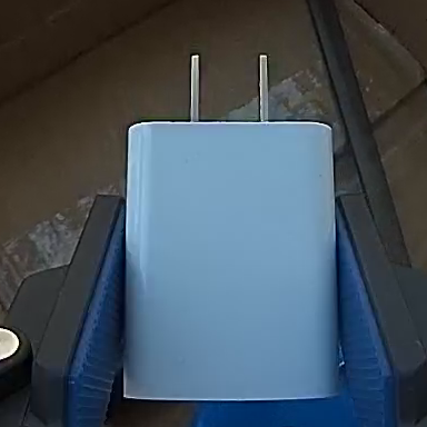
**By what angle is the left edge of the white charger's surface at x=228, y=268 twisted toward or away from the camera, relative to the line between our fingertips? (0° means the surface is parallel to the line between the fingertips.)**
away from the camera by 1°

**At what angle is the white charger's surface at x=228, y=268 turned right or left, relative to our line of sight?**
0°

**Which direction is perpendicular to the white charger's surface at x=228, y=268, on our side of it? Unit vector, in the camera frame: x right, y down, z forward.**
x=-0.02, y=-0.15, z=-0.99

